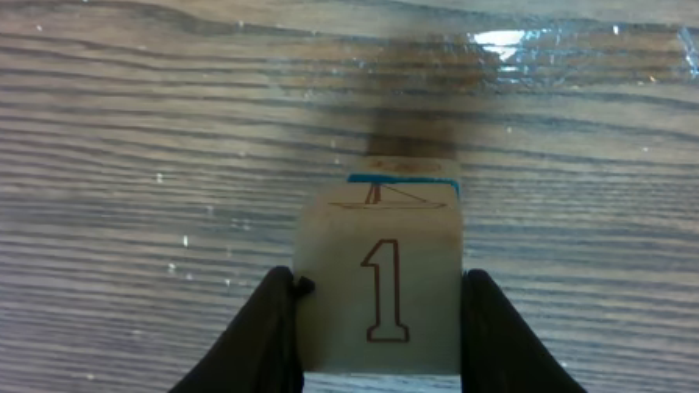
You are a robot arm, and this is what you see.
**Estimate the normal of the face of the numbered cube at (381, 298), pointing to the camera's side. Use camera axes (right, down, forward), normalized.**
(-0.11, 0.09, -0.99)

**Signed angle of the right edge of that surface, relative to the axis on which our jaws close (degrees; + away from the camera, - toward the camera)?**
-1

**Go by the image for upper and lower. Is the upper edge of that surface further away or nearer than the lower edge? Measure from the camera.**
Nearer.

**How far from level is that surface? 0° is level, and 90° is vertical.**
9°.

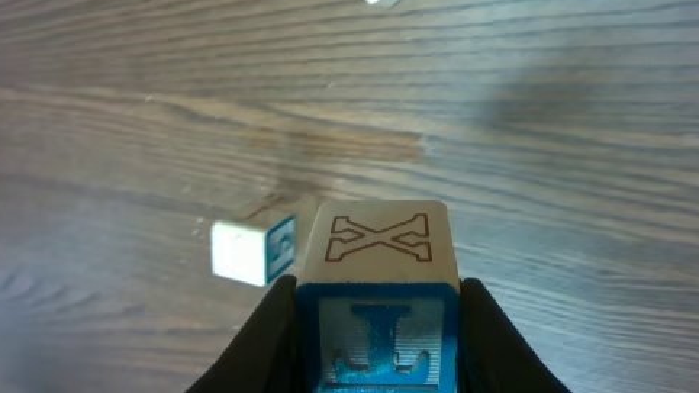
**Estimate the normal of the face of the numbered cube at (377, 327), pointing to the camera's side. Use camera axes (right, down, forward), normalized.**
(-0.12, 0.29, -0.95)

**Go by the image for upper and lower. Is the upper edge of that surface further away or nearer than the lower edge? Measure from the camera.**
Nearer.

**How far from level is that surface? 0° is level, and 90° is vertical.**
18°.

